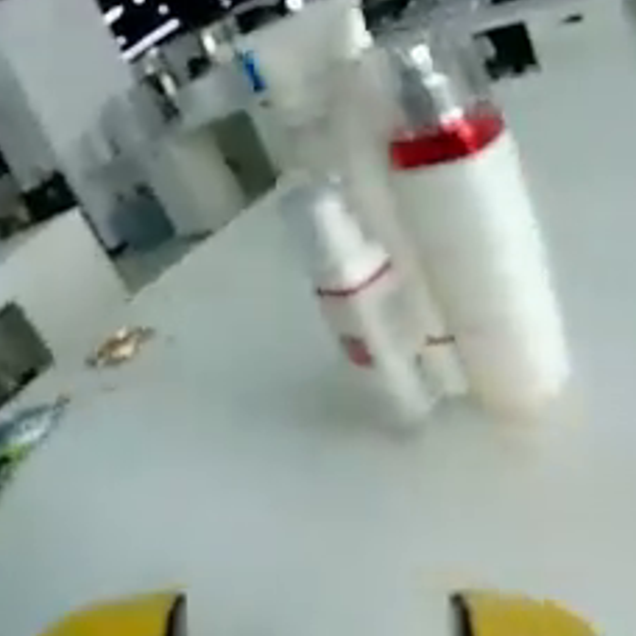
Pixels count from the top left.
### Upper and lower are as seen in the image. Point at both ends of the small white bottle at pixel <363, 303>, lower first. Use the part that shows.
<415, 424> and <308, 182>

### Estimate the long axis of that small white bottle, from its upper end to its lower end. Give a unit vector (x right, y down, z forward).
x=0.41, y=0.86, z=0.29

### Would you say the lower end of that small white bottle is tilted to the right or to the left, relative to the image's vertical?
Right.

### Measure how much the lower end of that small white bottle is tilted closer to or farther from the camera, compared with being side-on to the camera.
Farther by 19°.

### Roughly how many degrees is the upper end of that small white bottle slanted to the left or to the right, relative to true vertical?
0°.

